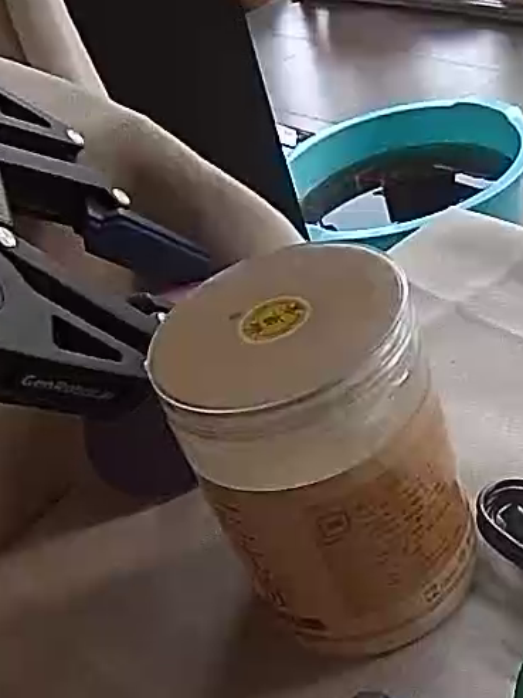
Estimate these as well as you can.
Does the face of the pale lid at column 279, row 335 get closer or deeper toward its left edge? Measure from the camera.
deeper
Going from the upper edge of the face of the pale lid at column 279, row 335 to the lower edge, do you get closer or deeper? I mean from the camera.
closer
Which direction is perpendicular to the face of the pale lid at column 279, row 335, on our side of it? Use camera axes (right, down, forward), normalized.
(-0.32, -0.75, -0.57)
